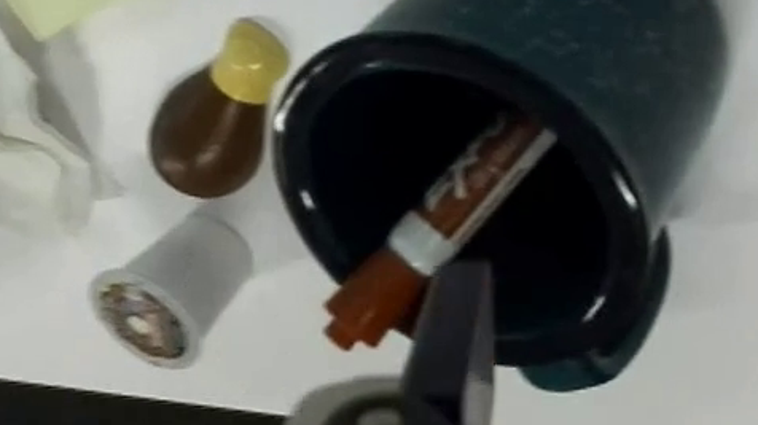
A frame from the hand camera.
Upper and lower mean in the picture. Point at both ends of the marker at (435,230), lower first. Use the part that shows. (335,345) and (532,119)
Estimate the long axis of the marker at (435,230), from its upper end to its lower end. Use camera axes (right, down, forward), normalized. x=-0.64, y=0.75, z=0.16
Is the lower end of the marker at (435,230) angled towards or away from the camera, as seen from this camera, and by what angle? 8 degrees away from the camera.
